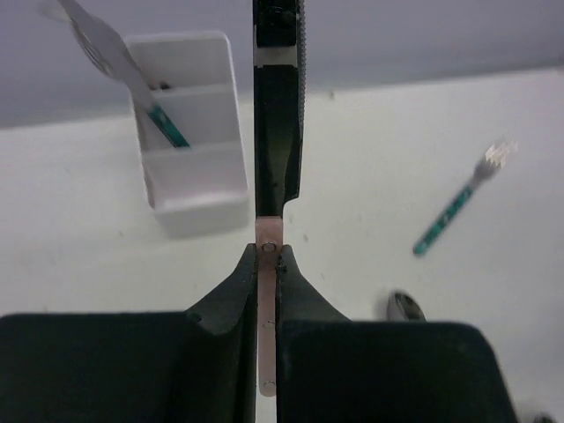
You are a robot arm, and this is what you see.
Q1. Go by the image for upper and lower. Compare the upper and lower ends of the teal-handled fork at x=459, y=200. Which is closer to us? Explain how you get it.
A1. Ends: upper x=510, y=140; lower x=414, y=254
Axis, lower to upper (right, down, forward): [0.70, -0.59, 0.40]
Result: the lower end

